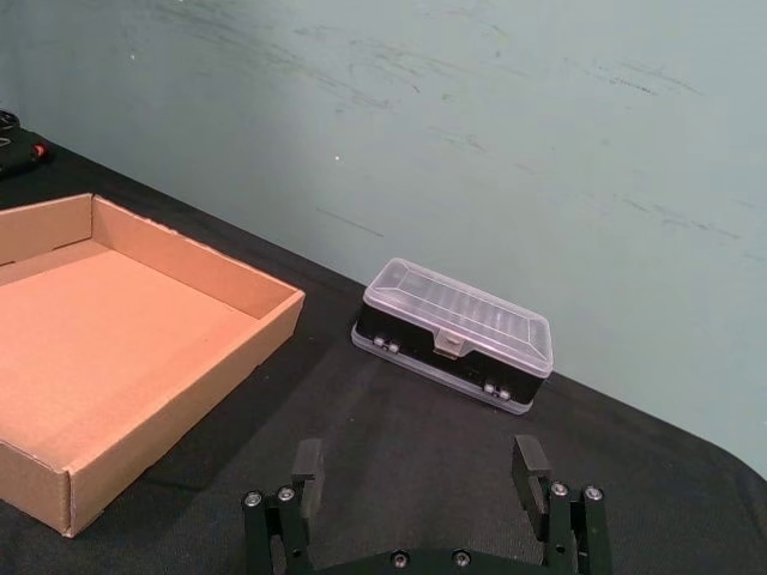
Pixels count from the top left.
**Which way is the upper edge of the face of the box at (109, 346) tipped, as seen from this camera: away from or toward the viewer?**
Away.

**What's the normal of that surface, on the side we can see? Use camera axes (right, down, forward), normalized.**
(0.31, -0.84, -0.45)

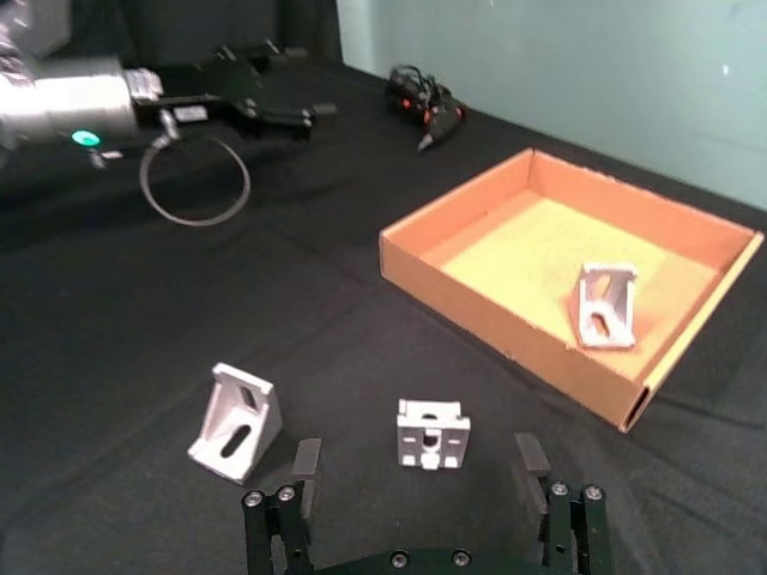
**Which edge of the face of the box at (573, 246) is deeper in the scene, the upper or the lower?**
Upper.

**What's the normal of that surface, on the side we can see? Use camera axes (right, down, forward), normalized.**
(0.00, -0.75, -0.67)

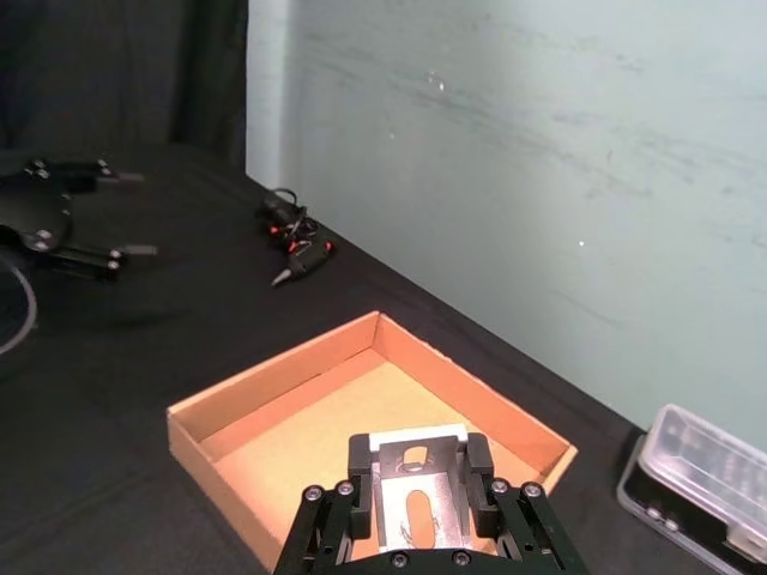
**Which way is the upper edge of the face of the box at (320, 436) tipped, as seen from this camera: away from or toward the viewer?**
Away.

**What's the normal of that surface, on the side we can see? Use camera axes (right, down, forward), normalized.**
(0.21, -0.82, -0.52)

